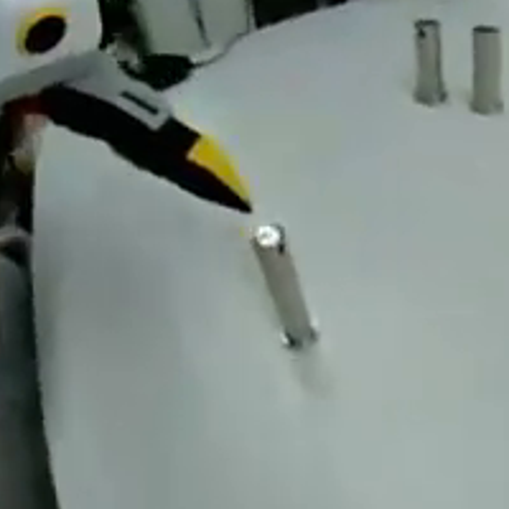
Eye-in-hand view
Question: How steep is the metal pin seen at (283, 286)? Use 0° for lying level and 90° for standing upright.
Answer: 89°.

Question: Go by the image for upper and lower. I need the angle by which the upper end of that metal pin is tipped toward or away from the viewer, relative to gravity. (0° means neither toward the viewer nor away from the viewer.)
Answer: Away from the viewer by 1°.

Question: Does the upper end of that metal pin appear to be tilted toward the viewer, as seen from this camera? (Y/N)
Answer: Y

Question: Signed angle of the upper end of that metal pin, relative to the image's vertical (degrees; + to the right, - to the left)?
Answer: -19

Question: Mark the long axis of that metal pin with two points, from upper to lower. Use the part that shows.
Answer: (264, 225) and (304, 346)

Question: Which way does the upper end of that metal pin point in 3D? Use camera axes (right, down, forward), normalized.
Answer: x=-0.27, y=-0.73, z=-0.63

